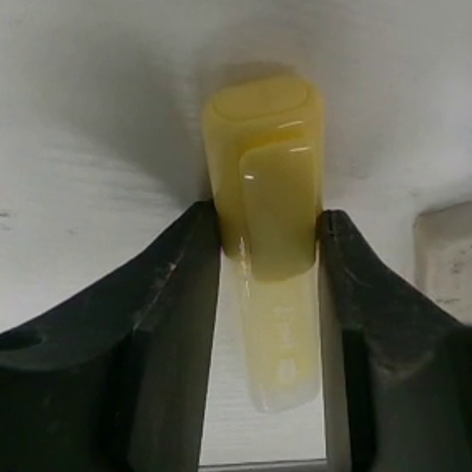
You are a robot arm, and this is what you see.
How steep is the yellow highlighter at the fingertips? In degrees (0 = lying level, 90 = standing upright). 6°
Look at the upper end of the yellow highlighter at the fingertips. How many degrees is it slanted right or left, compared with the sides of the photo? left by 5°
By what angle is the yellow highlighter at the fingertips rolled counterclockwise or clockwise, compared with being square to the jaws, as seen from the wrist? counterclockwise by 3°
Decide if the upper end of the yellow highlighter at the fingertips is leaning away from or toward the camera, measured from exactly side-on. toward
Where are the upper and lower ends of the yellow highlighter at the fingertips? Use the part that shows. (257, 78) and (285, 409)
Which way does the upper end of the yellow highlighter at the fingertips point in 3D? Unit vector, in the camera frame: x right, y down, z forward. x=-0.10, y=-0.71, z=-0.70
